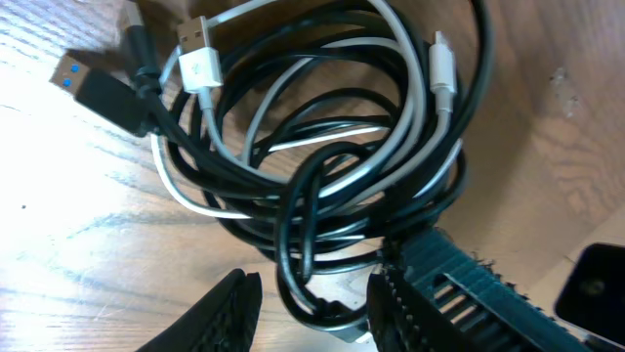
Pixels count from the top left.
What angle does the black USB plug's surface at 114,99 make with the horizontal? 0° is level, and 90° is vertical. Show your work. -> Normal (right, down, forward): x=0.07, y=0.04, z=-1.00
Up: x=0.42, y=0.55, z=-0.72
Result: 40°
